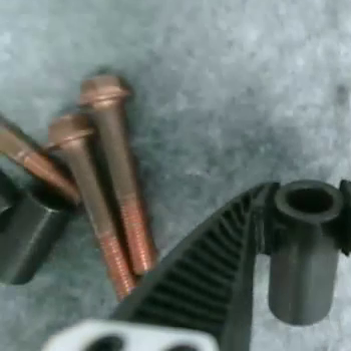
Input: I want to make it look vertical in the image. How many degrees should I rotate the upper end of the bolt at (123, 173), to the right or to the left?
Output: Turn it 14 degrees to the right
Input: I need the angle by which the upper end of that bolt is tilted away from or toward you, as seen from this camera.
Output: 2 degrees toward me
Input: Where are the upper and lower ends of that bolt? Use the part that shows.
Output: (99, 75) and (147, 272)
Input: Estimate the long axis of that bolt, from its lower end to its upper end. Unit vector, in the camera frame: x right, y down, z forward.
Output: (-0.25, -0.97, -0.06)
